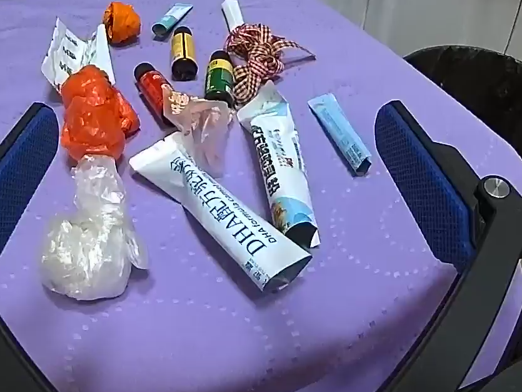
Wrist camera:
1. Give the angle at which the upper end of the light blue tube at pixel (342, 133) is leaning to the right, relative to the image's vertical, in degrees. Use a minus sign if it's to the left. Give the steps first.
Ends: upper (317, 95); lower (367, 172)
Result: -33
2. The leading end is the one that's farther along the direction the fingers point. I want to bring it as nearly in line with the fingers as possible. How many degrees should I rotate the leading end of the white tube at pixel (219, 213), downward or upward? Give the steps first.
Ends: left (146, 143); right (295, 276)
Axis, right to left (right, down, forward): x=-0.67, y=-0.53, z=0.52
Fingers: x=-0.10, y=-0.70, z=0.71
Result: turn it up by 2°
